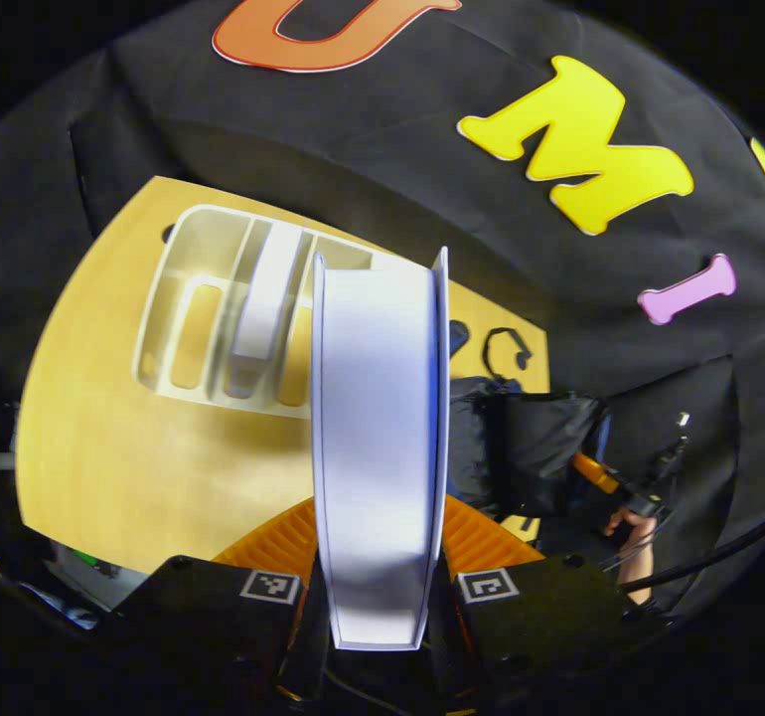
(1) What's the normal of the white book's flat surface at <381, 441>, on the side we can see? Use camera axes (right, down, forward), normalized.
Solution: x=0.06, y=-0.10, z=-0.99
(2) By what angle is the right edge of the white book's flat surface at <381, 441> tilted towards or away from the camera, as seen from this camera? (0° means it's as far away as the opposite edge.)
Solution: Away from the camera by 3°.
